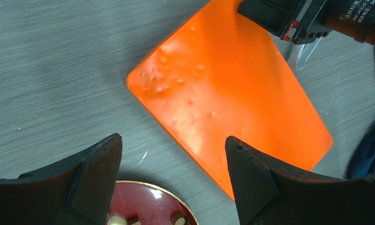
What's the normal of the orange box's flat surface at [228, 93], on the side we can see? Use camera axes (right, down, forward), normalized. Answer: [0.34, 0.13, -0.93]
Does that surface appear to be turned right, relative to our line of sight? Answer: yes
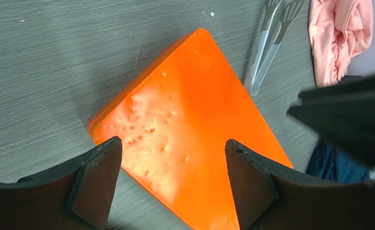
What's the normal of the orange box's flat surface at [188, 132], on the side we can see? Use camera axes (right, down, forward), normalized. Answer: [0.50, 0.06, -0.86]
